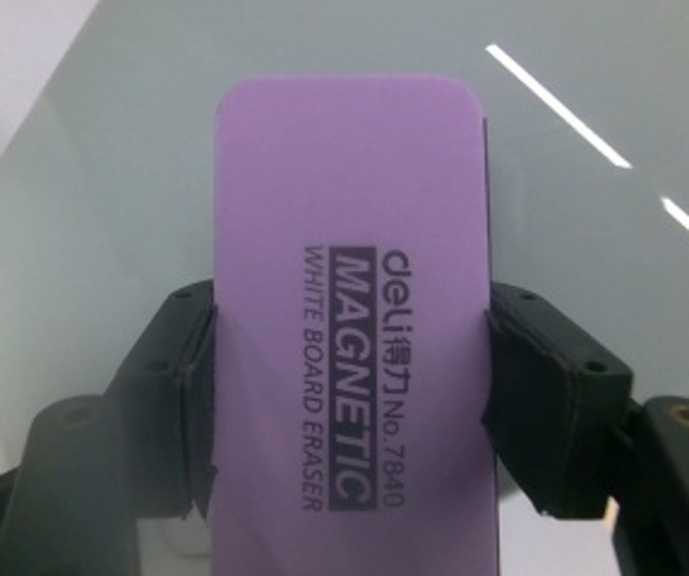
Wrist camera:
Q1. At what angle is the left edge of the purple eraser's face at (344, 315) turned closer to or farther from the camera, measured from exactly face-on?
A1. Closer by 2°.

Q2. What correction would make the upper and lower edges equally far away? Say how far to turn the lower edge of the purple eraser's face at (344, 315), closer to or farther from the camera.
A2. Turn it farther from the camera by 3°.

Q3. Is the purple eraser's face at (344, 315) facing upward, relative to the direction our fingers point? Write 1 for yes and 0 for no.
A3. 1

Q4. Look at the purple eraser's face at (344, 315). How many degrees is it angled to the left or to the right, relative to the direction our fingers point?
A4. Left by 4°.

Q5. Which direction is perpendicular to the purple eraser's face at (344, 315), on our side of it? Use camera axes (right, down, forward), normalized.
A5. x=0.03, y=-0.10, z=-0.99

